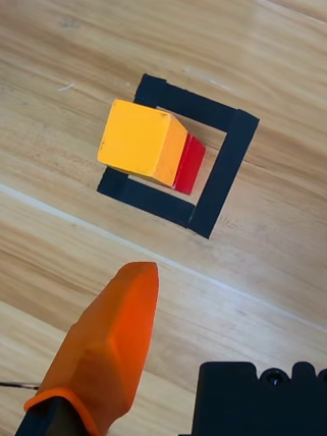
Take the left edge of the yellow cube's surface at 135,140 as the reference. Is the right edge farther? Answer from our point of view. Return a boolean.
False

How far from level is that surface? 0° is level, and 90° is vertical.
1°.

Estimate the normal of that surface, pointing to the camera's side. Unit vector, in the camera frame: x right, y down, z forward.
(-0.34, -0.06, -0.94)

